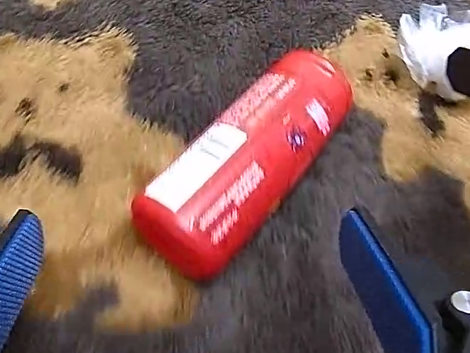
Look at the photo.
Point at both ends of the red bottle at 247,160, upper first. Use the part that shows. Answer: 330,59 and 160,257
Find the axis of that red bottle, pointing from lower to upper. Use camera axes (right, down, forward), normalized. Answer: [0.58, -0.67, 0.46]
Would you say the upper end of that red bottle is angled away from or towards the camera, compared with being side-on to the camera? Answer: Away
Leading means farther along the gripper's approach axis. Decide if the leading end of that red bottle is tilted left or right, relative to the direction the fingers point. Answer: Right
